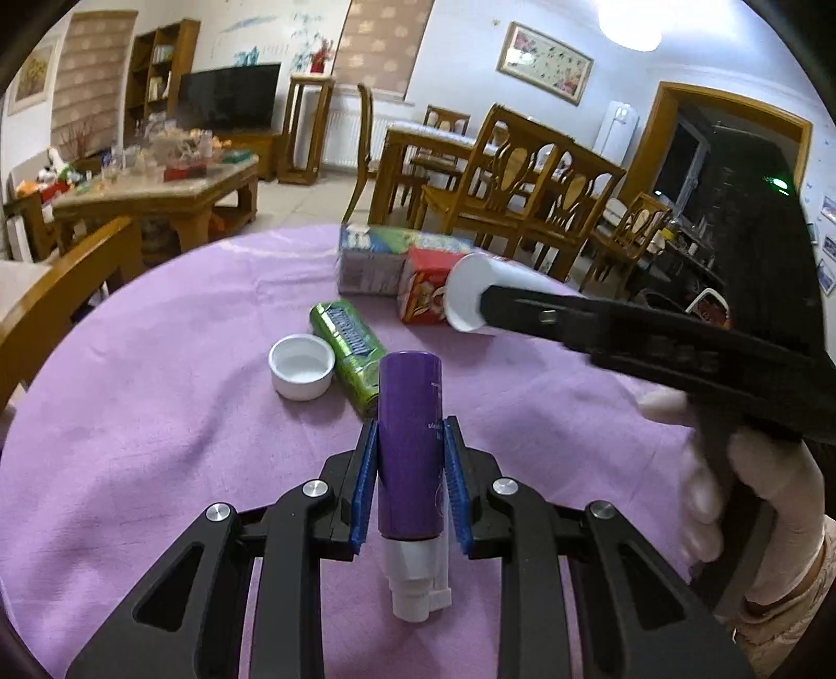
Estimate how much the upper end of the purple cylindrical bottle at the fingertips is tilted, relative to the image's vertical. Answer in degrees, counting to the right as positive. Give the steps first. Ends: upper (409, 351); lower (409, 540)
Result: 0
